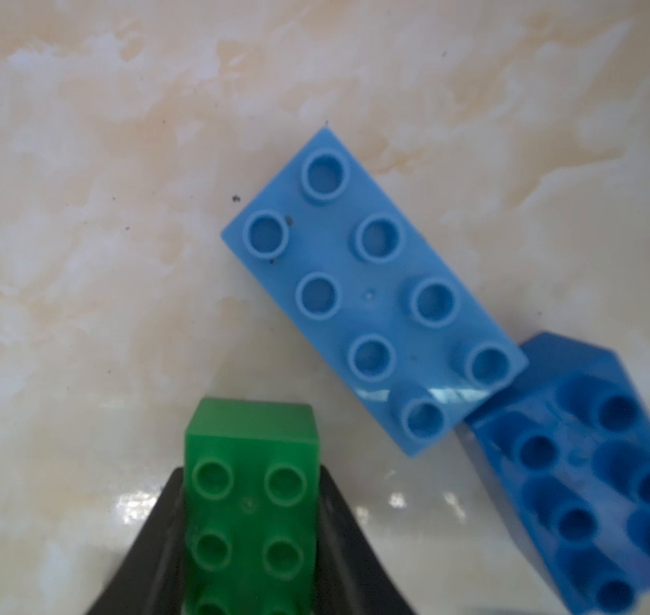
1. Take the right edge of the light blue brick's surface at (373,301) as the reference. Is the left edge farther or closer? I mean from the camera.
closer
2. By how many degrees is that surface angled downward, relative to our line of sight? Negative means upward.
5
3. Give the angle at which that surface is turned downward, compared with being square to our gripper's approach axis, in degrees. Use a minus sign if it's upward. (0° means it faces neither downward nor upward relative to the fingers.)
-22
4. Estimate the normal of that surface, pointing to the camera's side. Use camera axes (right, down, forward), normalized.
x=0.14, y=0.10, z=-0.98
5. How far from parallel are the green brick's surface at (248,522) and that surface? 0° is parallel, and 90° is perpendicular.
4°
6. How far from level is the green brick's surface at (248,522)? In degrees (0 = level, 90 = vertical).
6°
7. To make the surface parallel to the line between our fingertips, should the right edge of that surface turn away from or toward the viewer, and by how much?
turn it away from the viewer by 3°
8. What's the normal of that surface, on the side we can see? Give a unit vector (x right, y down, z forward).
x=0.15, y=0.03, z=-0.99
